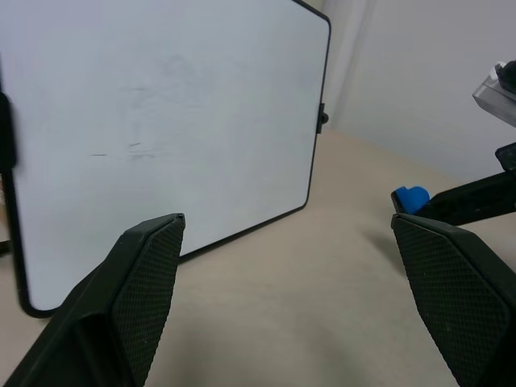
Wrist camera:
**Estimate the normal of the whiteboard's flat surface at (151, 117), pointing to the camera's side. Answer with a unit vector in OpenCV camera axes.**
[0.77, 0.25, -0.58]

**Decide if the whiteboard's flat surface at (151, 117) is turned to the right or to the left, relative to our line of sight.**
right

